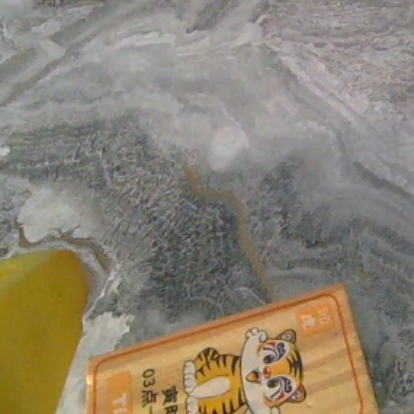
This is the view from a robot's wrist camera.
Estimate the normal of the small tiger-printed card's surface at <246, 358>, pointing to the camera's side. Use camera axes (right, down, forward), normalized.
x=-0.28, y=-0.37, z=-0.89

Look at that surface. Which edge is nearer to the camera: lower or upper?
The lower edge

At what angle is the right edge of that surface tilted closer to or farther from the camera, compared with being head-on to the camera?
Closer to the camera by 13°

